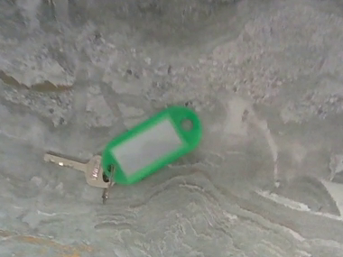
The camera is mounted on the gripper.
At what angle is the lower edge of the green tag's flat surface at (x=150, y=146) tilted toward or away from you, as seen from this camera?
1 degree toward

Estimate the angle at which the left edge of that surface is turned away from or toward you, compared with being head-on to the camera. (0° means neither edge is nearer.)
3 degrees away

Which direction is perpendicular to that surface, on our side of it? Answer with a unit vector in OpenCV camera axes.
[0.00, -0.07, -1.00]

